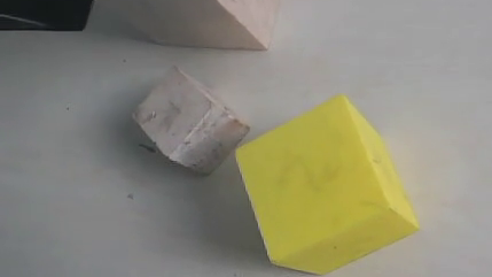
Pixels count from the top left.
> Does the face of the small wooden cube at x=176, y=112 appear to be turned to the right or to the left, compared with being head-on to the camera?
left
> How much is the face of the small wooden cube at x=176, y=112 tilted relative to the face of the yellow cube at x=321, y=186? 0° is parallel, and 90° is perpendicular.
3°
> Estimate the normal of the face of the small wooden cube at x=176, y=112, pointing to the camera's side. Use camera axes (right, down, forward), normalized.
(-0.52, -0.28, -0.81)
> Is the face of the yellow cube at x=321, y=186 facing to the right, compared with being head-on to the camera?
no
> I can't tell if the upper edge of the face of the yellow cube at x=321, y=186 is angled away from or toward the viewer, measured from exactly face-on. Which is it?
away
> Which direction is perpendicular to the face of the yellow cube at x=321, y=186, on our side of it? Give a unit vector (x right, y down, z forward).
(-0.48, -0.31, -0.82)
